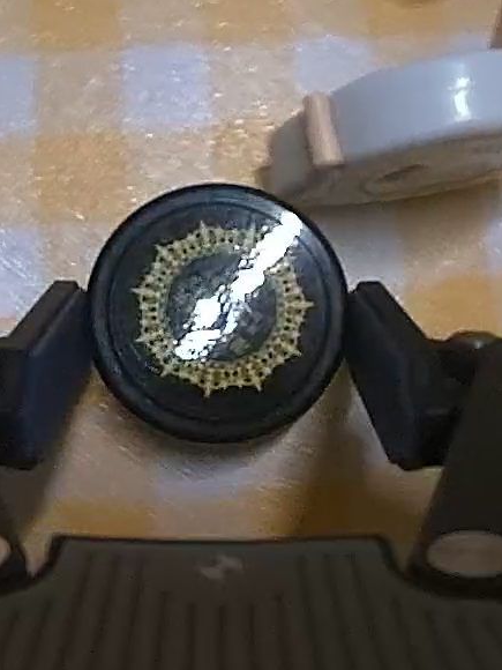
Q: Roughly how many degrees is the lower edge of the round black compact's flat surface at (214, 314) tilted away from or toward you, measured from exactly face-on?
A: 3° toward.
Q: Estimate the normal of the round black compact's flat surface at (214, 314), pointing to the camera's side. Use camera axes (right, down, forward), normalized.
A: [0.02, -0.02, -1.00]
